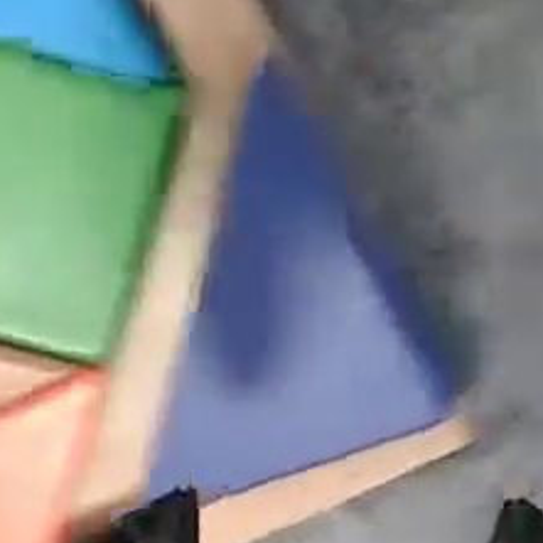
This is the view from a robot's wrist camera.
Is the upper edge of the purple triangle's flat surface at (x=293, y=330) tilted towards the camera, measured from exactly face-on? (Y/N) Y
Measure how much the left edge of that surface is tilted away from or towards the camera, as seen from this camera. 2° away from the camera
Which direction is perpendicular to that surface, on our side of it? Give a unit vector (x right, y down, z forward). [-0.05, 0.40, -0.92]
